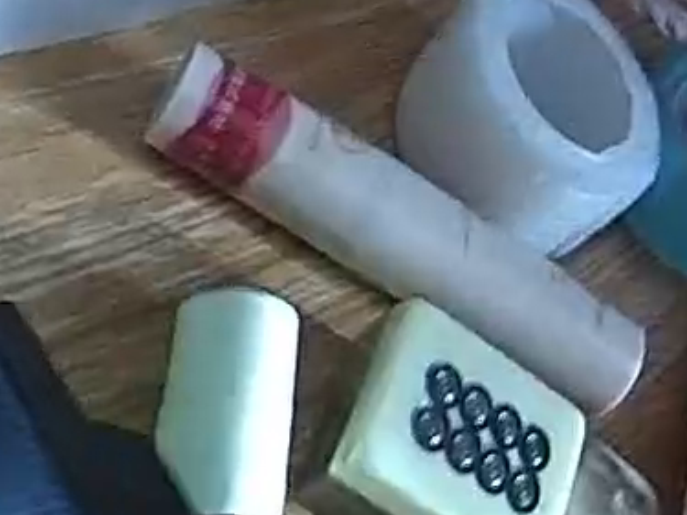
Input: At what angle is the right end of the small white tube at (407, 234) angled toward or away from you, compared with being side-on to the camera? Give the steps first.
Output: Ends: right (636, 380); left (168, 93)
Axis, left to right (right, down, forward): [0.83, 0.48, 0.28]
Result: Away by 20°
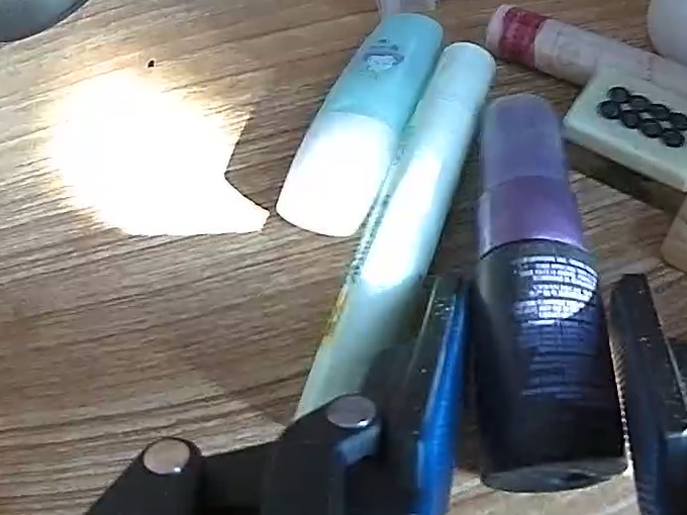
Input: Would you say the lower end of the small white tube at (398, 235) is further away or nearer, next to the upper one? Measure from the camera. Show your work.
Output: Ends: lower (327, 425); upper (478, 45)
Axis, upper to lower (right, down, forward): [-0.37, 0.83, -0.41]
Result: Nearer
